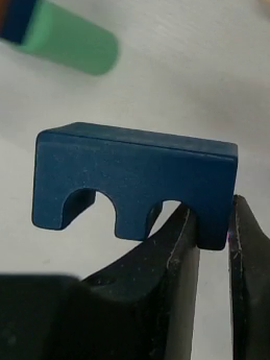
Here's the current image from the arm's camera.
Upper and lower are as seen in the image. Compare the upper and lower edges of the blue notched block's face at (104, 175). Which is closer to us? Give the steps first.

Normal (right, down, forward): [-0.23, 0.28, -0.93]
Result: the upper edge

